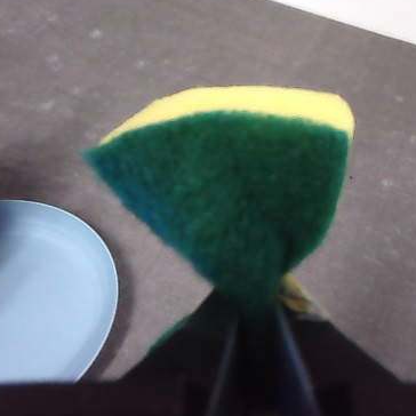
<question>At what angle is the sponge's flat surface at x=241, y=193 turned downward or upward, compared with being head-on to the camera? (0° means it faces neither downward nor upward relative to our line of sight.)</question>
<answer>down by 14 deg</answer>
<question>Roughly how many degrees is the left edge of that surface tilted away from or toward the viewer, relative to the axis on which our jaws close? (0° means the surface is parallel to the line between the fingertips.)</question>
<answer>toward by 4 deg</answer>
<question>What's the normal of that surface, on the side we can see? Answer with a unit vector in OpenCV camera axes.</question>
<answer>(-0.02, 0.27, -0.96)</answer>
